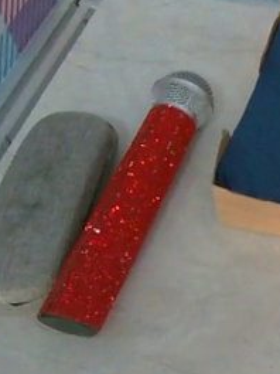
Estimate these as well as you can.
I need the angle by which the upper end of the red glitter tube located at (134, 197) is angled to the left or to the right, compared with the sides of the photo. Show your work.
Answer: Ends: upper (198, 74); lower (66, 332)
Result: To the right by 27°.
